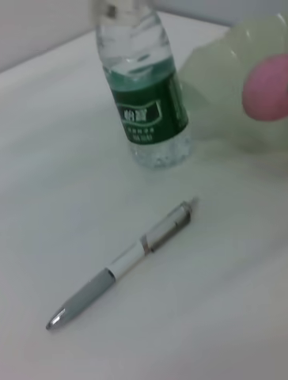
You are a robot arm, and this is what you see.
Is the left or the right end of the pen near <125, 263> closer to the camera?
Left
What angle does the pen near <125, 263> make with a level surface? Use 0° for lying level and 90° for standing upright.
0 degrees
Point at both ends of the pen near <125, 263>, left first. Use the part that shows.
<47, 329> and <198, 201>
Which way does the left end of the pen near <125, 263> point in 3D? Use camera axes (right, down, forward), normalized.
[-0.72, 0.56, -0.41]
